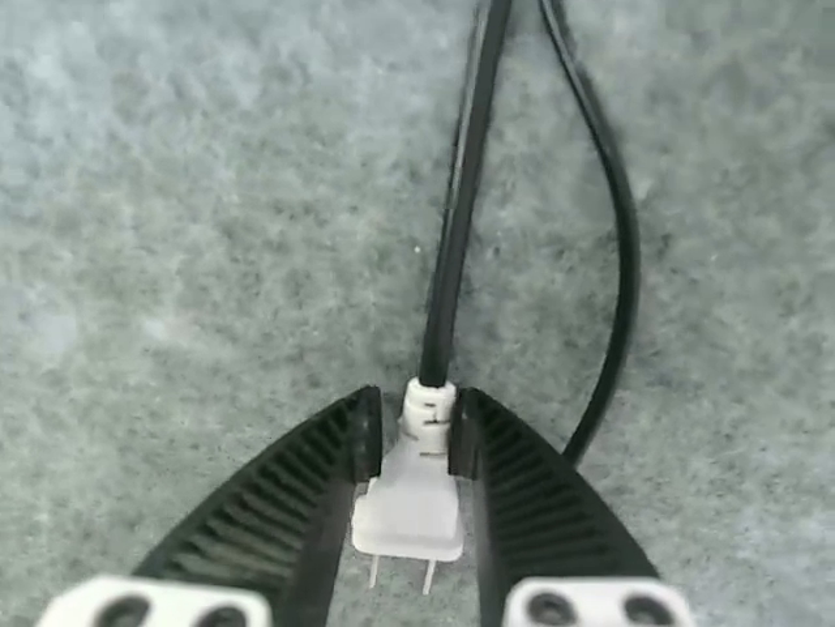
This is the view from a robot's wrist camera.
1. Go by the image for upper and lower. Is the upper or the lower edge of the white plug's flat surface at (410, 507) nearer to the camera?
Upper
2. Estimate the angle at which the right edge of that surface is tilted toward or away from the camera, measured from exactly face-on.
6° toward
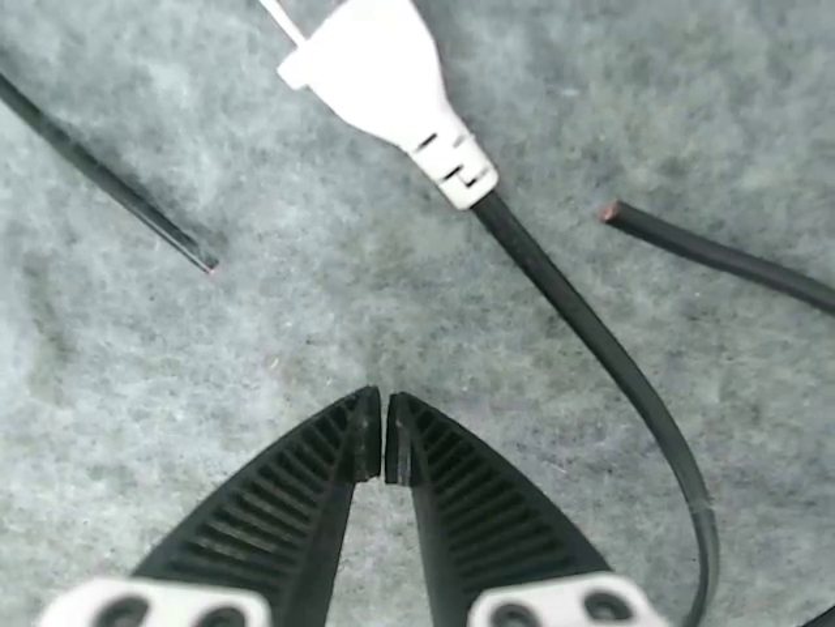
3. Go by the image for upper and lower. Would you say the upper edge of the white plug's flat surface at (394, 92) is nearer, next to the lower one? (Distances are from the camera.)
Yes
